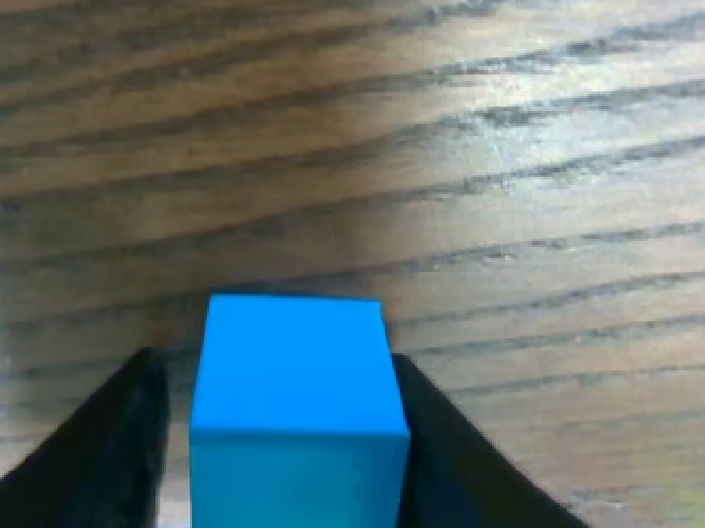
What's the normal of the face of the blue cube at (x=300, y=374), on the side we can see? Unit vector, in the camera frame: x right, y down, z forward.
[0.12, -0.83, -0.54]
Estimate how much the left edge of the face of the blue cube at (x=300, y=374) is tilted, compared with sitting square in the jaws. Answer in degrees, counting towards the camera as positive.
2
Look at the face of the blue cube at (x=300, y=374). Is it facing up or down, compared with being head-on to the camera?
up
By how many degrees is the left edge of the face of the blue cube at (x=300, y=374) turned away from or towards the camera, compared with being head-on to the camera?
7 degrees towards the camera
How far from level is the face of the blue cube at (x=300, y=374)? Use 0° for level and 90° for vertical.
88 degrees
